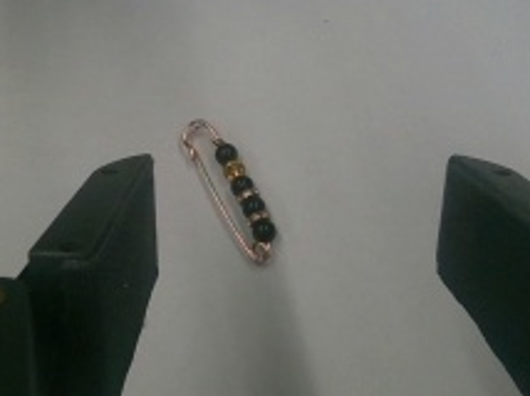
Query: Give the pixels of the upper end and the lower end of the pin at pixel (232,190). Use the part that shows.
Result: (193,121) and (270,259)
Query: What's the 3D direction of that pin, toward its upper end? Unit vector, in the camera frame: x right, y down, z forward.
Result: (-0.46, -0.78, 0.43)
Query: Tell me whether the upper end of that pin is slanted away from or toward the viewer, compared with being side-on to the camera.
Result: Away.
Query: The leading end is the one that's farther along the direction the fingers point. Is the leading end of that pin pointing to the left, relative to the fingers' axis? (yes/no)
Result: Yes.
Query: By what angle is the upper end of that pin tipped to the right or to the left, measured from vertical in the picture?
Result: Left by 29 degrees.
